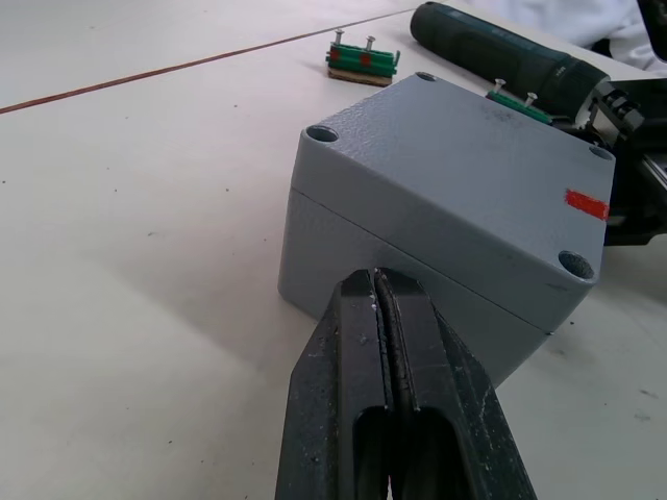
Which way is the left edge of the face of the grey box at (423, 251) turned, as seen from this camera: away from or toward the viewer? away from the viewer
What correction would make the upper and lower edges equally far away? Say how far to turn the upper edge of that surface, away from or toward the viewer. turn it away from the viewer by 29°
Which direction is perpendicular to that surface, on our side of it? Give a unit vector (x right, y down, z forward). x=-0.49, y=0.46, z=-0.74
